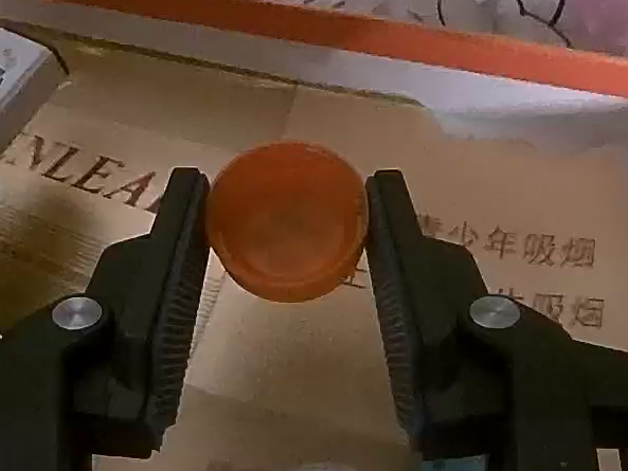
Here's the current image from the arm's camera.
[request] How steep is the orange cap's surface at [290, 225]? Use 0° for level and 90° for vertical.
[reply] 9 degrees
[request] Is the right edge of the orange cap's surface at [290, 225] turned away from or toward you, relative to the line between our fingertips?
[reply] Toward me
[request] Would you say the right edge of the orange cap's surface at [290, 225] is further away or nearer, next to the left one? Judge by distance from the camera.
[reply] Nearer
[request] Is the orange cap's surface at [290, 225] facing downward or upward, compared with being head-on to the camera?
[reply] Upward
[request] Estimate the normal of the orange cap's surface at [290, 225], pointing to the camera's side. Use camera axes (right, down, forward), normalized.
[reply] x=-0.17, y=-0.19, z=-0.97
